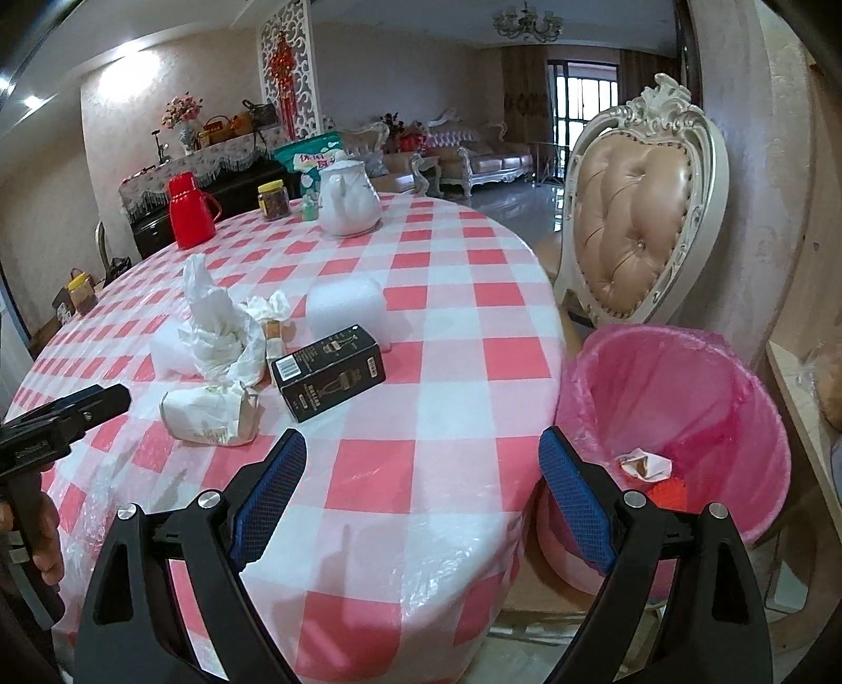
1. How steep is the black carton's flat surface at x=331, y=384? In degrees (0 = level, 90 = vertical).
87°
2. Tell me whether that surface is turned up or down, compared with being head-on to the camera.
down
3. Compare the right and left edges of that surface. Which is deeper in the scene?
right
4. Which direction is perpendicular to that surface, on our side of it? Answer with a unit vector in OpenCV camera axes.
[0.55, 0.43, -0.71]
